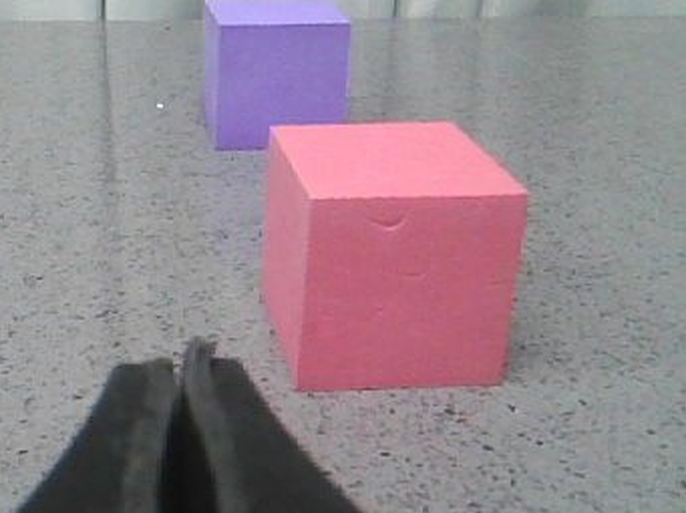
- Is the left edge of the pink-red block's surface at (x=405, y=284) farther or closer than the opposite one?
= closer
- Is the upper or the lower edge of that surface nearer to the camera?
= upper
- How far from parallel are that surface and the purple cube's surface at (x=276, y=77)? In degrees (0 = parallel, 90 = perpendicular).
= 1 degree
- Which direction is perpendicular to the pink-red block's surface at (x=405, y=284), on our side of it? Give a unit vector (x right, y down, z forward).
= [0.20, 0.43, -0.88]
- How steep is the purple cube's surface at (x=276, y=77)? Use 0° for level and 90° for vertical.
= 90 degrees
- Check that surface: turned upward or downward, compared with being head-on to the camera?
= down
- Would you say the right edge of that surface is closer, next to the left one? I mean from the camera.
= nope
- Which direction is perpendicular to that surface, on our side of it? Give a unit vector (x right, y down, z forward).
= [0.22, 0.44, -0.87]
